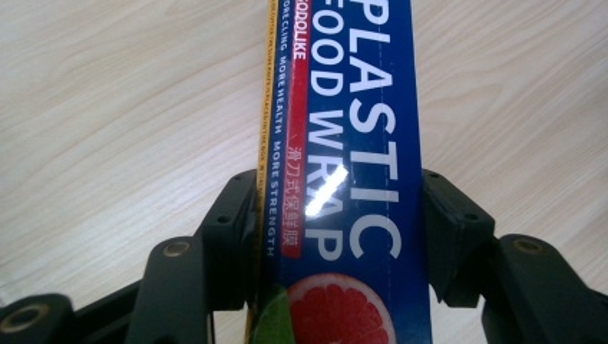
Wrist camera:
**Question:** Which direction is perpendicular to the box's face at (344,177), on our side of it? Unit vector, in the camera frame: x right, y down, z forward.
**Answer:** [0.15, -0.29, -0.95]

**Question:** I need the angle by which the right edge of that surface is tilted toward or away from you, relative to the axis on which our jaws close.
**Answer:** 9 degrees away

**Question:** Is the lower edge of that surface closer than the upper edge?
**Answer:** yes

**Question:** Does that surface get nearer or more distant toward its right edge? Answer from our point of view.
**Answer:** more distant

